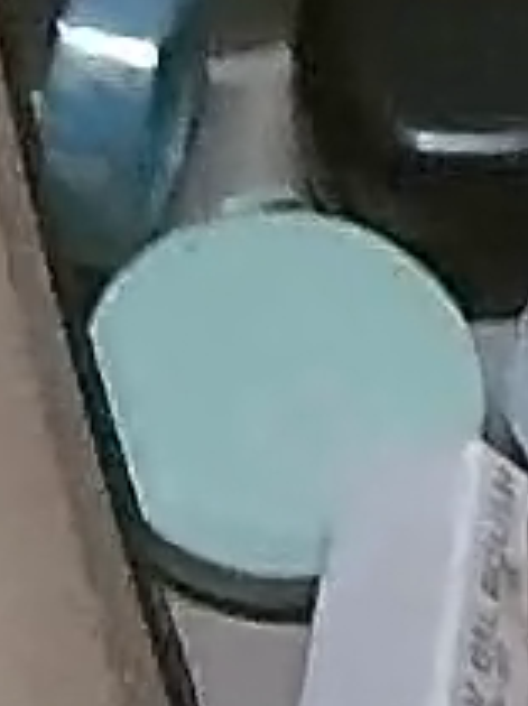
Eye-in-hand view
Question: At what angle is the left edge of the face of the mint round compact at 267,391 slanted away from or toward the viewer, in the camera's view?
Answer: 4° toward

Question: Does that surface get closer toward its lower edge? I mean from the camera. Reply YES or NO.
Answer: YES

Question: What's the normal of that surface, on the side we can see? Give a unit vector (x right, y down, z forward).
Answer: [0.06, -0.46, -0.88]

